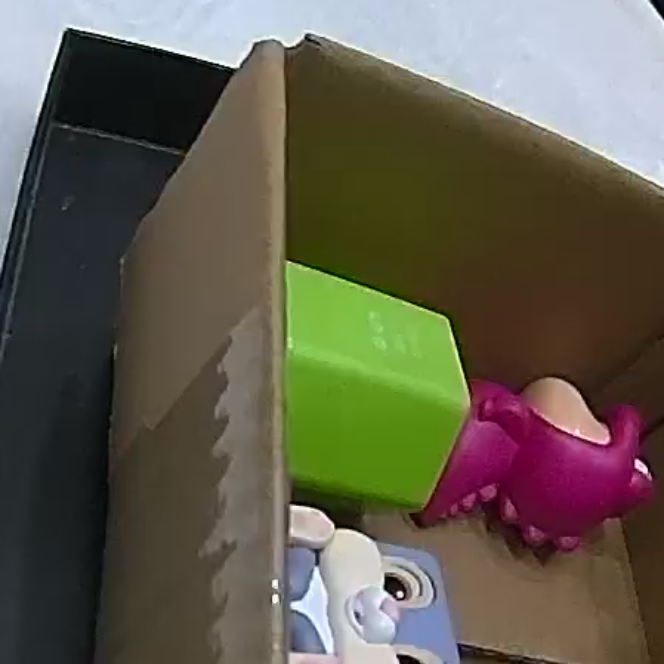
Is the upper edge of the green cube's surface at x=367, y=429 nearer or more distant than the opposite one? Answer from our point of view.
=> nearer
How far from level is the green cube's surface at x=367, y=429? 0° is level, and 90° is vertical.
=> 54 degrees
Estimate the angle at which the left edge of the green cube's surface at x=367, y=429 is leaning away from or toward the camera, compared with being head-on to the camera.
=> 25 degrees toward
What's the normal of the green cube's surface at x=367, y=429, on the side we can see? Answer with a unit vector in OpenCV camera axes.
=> [0.36, 0.34, -0.87]
